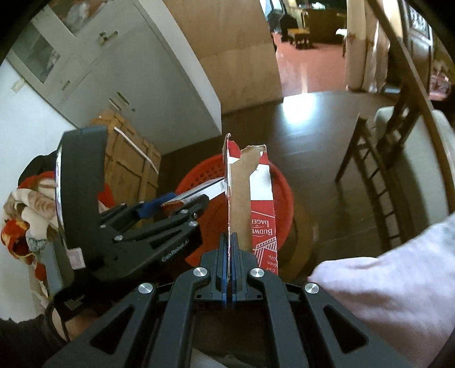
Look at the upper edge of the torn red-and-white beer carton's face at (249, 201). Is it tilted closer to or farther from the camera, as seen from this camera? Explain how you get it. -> Normal (right, down, forward): (0.11, -0.39, -0.91)
Result: farther from the camera
